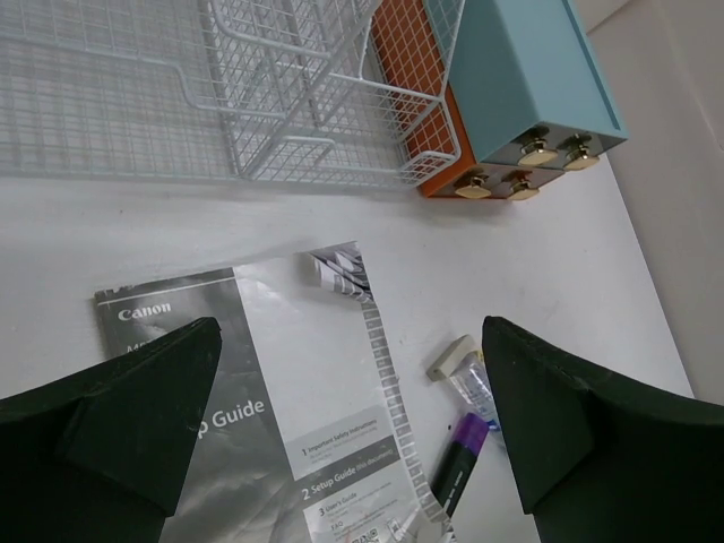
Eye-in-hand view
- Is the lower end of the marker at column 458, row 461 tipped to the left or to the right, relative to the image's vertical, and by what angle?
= Left by 24 deg
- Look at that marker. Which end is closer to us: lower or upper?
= Lower
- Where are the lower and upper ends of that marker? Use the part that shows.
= column 437, row 509 and column 478, row 415
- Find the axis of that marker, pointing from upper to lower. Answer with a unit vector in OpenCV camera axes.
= [-0.51, 0.66, -0.55]
